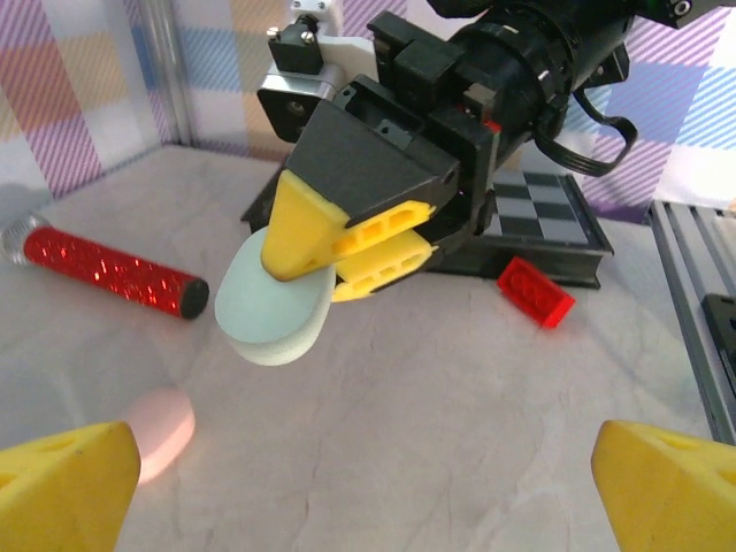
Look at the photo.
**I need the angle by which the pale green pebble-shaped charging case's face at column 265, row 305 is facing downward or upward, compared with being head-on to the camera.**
up by 29°

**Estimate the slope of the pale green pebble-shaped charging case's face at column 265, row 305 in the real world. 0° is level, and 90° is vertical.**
22°

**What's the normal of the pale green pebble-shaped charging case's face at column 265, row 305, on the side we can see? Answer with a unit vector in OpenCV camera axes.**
[-0.05, -0.52, -0.85]

